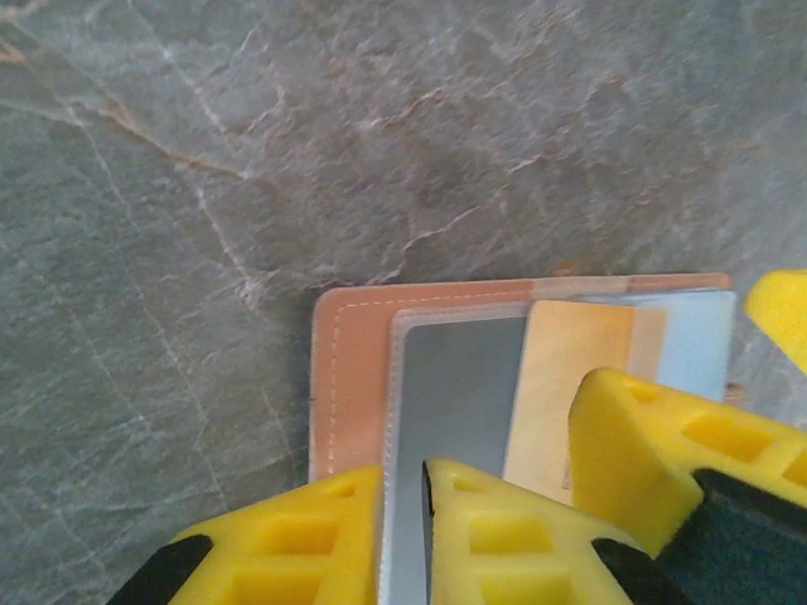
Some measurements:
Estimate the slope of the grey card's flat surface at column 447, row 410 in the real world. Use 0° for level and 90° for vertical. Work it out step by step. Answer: Normal (right, down, forward): x=0.52, y=0.15, z=-0.84
Up: x=0.55, y=0.15, z=-0.82
Result: 1°
